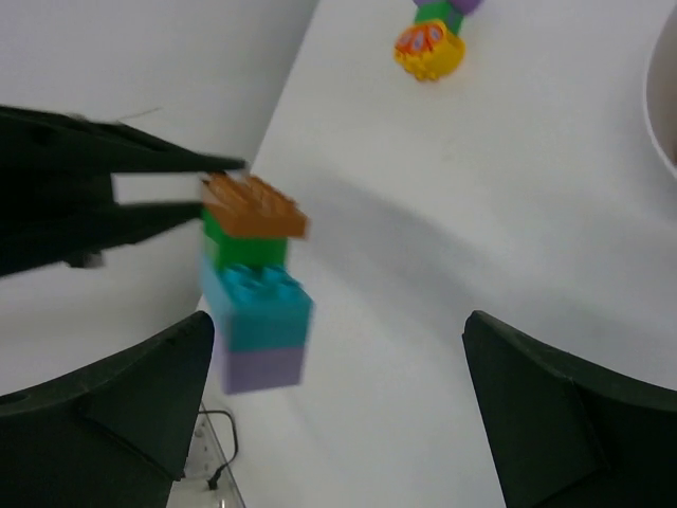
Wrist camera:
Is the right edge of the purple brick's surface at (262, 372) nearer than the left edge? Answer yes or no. No.
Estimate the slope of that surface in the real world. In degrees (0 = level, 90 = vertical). 79°.
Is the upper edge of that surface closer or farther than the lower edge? Closer.
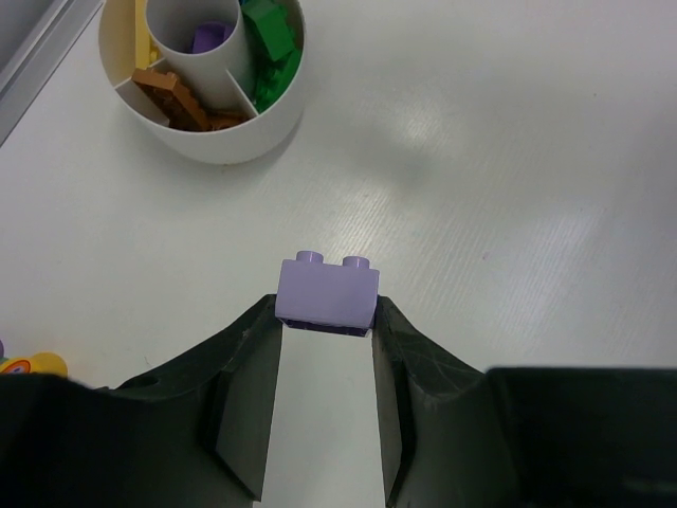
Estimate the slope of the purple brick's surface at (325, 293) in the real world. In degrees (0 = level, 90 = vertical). 3°.
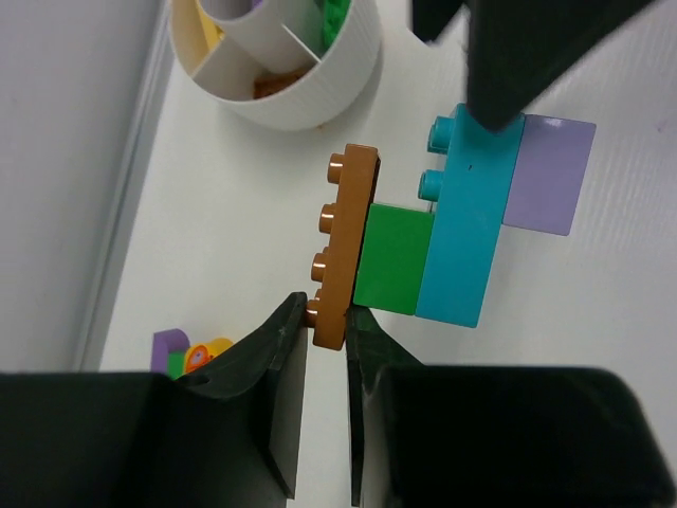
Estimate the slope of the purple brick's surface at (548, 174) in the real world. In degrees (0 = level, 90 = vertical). 15°.
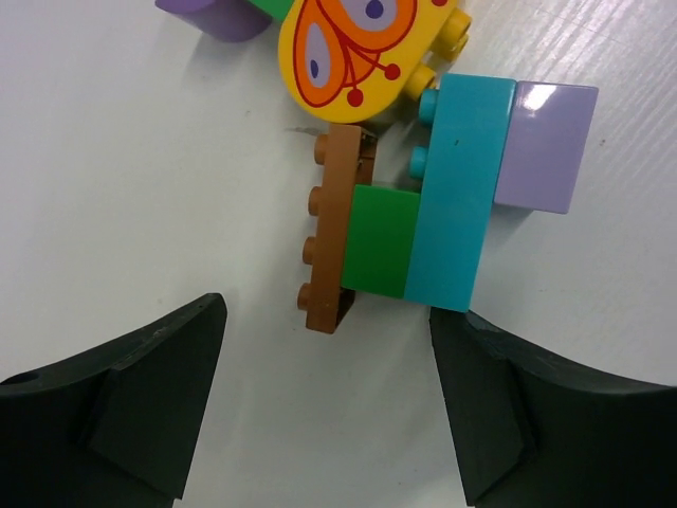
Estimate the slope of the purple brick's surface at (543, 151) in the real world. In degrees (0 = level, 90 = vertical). 2°.
